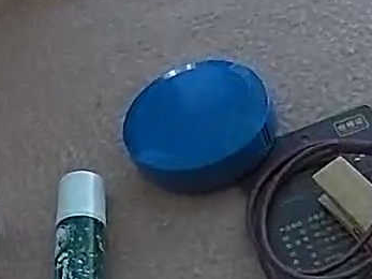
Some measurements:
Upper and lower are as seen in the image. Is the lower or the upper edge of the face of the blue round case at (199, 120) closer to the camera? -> the lower edge
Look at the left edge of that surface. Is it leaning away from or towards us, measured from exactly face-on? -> away from us
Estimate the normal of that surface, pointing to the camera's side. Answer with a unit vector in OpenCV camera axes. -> (-0.31, -0.60, -0.73)
